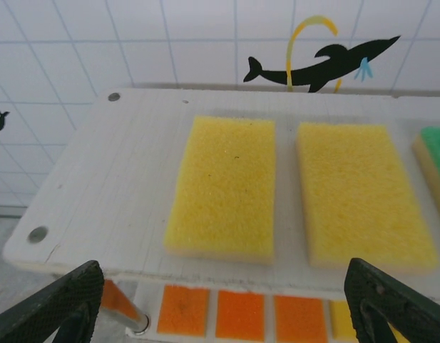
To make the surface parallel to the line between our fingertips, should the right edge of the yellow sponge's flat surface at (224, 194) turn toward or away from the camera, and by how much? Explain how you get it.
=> Normal (right, down, forward): [-0.03, -0.60, -0.80]
Line between the fingertips: [1.00, -0.01, -0.01]
Result: turn it away from the camera by 1 degree
